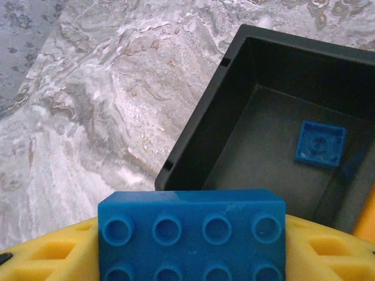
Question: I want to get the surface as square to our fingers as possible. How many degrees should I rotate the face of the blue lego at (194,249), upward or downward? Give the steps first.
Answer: Normal (right, down, forward): (-0.02, -0.03, -1.00)
Fingers: (0.00, -0.42, 0.91)
Result: turn it 27 degrees down

